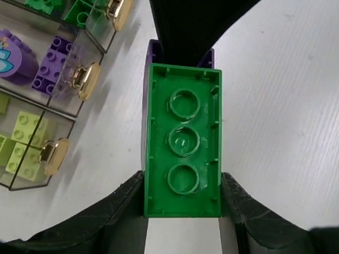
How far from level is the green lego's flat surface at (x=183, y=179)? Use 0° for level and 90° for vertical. 14°
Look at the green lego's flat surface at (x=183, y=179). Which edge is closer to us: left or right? The left edge
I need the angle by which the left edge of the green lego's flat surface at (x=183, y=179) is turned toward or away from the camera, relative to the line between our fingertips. 11° toward the camera
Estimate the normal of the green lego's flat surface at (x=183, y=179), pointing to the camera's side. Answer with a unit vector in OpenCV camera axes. (0.11, -0.24, -0.96)
